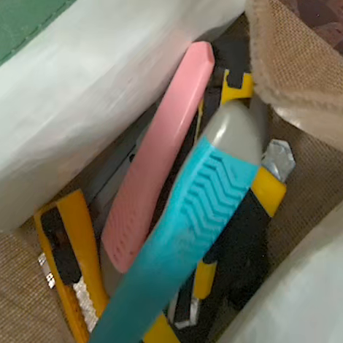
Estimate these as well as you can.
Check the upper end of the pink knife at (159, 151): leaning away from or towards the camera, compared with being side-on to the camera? Towards.
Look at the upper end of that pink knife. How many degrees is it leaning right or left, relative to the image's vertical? Right by 24°.
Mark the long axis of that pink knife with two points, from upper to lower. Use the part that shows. (207, 42) and (103, 278)
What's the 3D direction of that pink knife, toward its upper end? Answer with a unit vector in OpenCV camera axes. (0.42, -0.82, -0.40)
